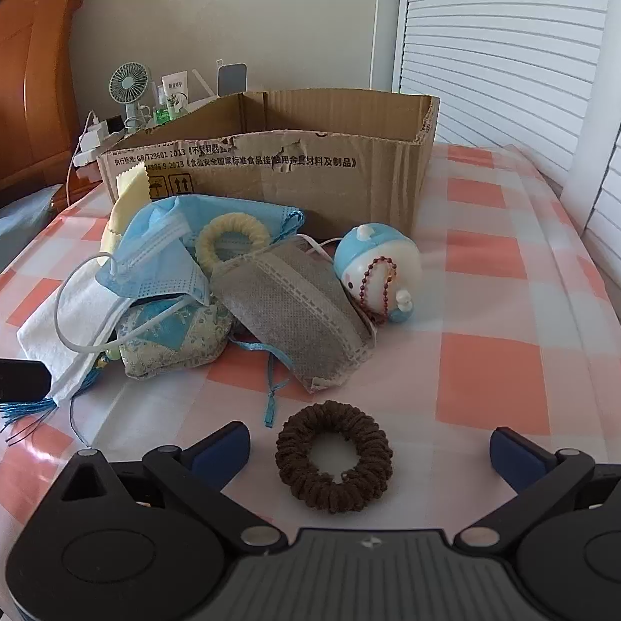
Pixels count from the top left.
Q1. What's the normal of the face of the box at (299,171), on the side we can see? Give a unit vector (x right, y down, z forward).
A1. [-0.28, 0.66, -0.70]

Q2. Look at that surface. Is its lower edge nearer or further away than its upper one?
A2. Further away

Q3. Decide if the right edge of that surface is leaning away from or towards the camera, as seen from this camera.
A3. Towards

